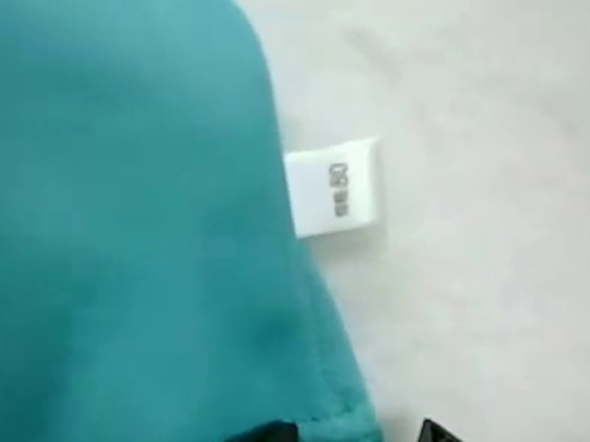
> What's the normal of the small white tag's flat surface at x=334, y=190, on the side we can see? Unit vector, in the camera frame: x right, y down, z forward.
(-0.10, 0.19, -0.98)
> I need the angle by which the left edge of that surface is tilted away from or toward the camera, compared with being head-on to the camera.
away by 2 deg
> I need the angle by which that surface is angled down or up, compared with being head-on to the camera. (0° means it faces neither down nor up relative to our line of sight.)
down by 9 deg
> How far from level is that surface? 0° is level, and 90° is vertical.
1 deg
